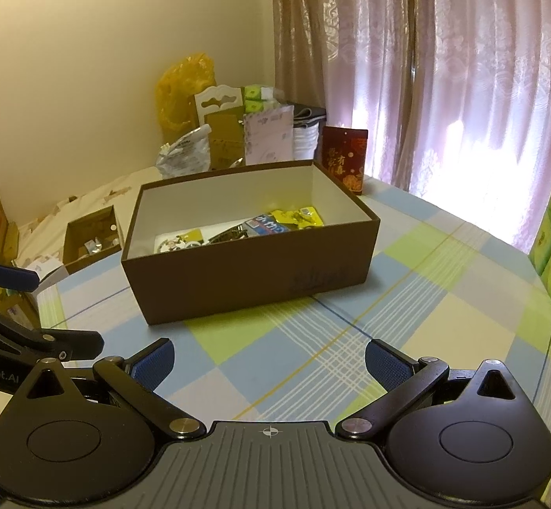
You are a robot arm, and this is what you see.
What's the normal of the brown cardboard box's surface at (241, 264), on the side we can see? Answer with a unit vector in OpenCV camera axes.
[0.26, 0.58, -0.77]

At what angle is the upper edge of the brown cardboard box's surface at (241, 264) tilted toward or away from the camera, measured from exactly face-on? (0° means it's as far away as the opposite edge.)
toward by 38 degrees

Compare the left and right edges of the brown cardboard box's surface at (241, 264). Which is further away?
right

